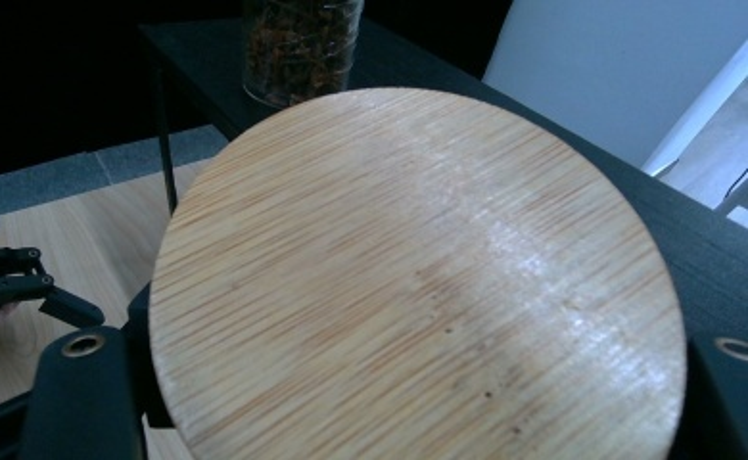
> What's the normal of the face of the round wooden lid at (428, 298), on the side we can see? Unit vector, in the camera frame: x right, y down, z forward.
(0.09, -0.50, -0.86)
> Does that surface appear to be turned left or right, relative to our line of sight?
Right
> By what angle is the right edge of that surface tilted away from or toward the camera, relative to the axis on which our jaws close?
1° away
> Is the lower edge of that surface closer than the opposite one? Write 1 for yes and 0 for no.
1
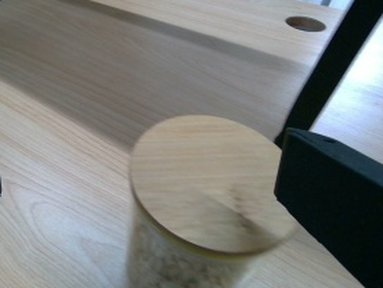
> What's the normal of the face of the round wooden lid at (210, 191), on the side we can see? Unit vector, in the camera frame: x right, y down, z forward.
(0.16, -0.68, -0.72)
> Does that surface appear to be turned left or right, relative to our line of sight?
Right
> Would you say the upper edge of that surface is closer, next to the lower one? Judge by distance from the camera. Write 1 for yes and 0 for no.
0
